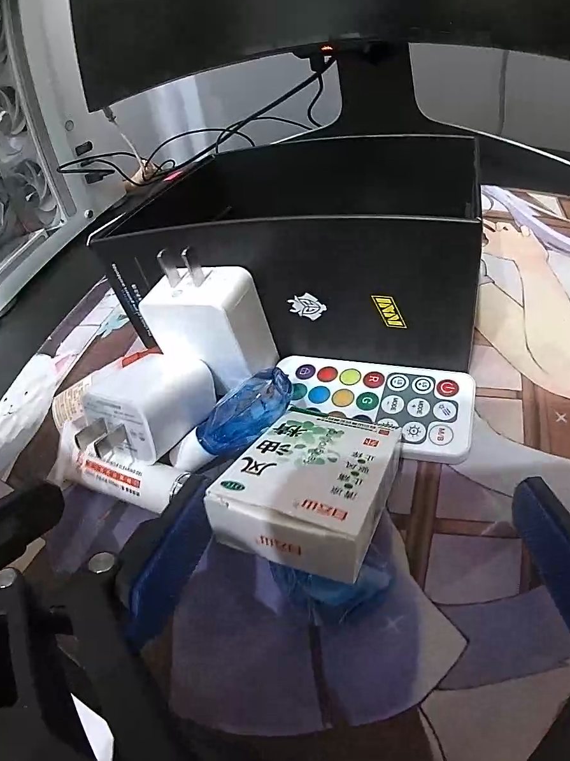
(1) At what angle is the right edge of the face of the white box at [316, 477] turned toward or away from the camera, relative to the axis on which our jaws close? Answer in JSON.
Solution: {"direction": "away", "degrees": 3}
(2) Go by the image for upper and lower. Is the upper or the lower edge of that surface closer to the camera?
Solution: The lower edge.
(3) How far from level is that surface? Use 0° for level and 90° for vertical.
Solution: 27 deg.
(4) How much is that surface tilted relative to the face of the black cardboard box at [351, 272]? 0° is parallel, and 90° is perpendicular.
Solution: 64 deg.
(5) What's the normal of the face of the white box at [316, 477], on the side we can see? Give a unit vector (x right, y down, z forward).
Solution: (-0.02, -0.92, -0.39)
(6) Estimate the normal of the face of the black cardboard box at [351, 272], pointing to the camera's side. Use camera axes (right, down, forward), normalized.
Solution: (-0.36, 0.73, -0.58)
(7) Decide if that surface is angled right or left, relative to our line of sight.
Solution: Left.
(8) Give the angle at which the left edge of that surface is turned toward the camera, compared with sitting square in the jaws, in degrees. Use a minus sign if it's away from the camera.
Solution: -13
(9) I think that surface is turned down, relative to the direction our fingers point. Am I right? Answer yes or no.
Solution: Yes.
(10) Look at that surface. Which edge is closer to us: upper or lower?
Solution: The upper edge.
